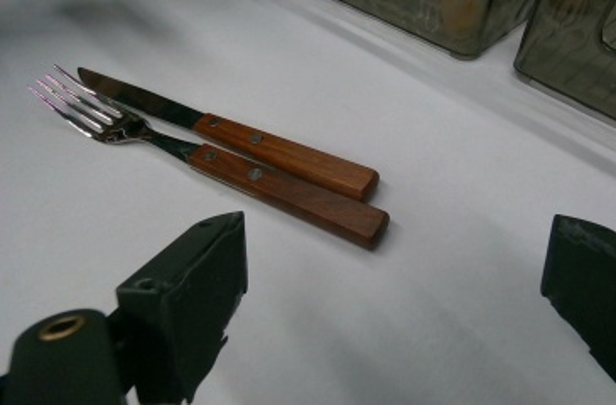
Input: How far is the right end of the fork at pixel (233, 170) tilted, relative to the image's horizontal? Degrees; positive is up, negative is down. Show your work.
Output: Ends: right (384, 232); left (29, 86)
Result: -22
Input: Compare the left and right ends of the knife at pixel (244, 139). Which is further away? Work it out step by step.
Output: Ends: left (77, 74); right (374, 190)
Axis, right to left (right, down, forward): x=-0.81, y=-0.36, z=0.47
Result: Left.
